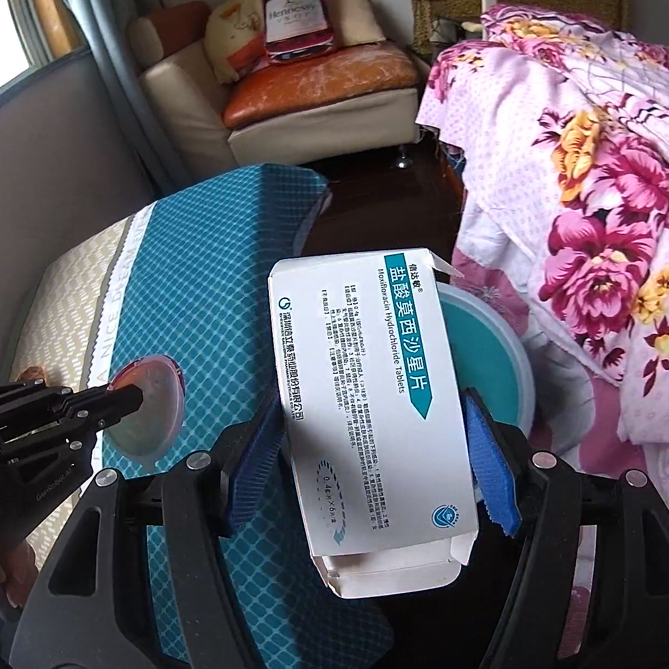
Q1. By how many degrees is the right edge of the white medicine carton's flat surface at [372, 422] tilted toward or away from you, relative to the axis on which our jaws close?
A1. 0 deg

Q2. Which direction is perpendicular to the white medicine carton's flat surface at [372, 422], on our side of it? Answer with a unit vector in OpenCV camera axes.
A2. [-0.11, -0.21, -0.97]

